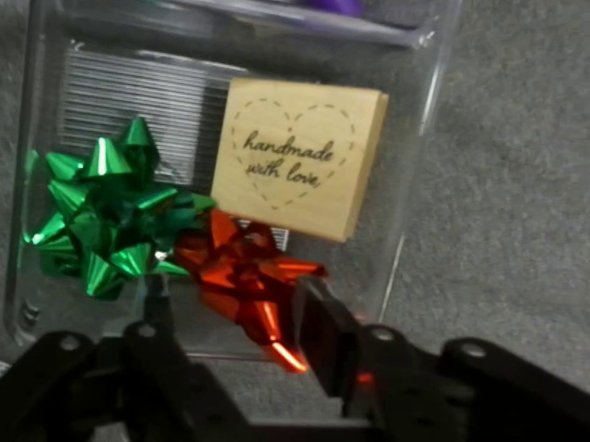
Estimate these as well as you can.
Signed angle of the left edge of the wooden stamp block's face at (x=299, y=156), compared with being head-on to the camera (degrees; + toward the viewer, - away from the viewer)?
-14
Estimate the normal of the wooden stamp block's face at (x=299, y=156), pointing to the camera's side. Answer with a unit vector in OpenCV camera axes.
[-0.24, 0.08, -0.97]
